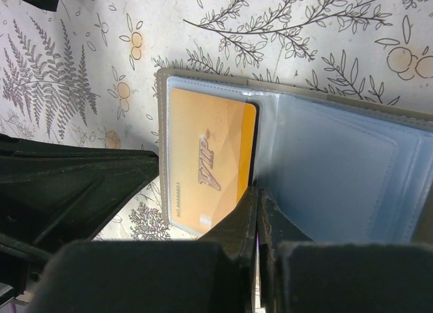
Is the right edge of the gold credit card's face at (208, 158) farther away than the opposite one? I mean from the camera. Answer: No
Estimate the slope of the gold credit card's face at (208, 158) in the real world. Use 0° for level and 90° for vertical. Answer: 1°
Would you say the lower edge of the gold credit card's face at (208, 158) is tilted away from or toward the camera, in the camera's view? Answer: Away
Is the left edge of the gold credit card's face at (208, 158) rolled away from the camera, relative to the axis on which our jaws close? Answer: Yes
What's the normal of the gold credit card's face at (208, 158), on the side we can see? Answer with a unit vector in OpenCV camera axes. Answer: x=-0.60, y=0.26, z=-0.76
